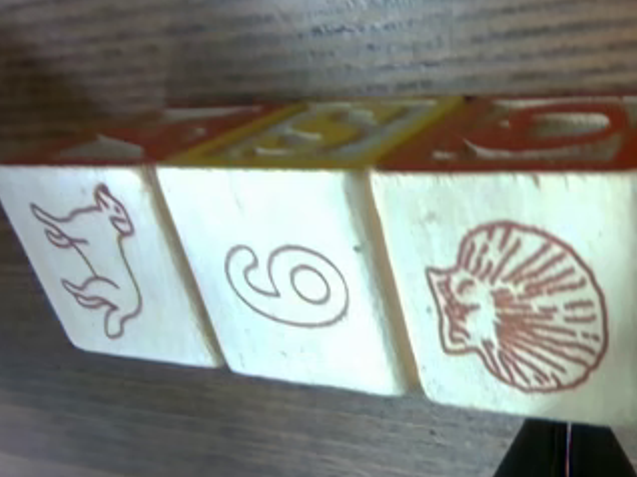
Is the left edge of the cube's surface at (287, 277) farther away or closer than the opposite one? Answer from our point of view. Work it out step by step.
Normal (right, down, forward): [-0.58, 0.45, -0.68]
Result: farther away
